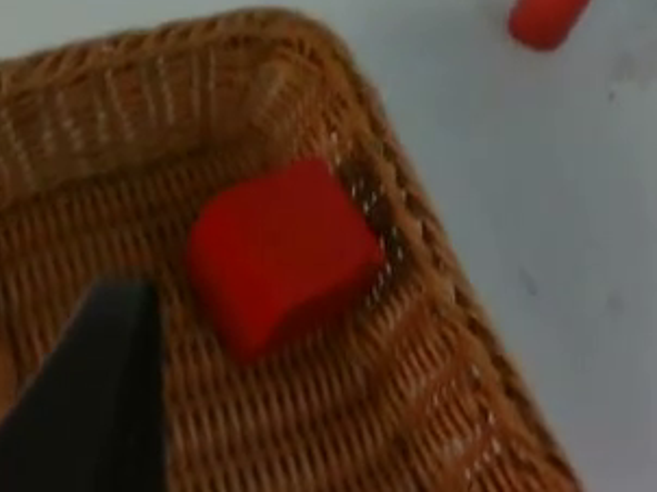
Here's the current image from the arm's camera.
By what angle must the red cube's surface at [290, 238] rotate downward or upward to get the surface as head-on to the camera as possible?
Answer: Turn it down by 29 deg.
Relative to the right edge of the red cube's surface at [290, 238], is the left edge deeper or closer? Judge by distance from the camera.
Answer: Closer.
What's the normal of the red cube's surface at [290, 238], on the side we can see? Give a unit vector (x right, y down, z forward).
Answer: [0.29, -0.46, -0.84]
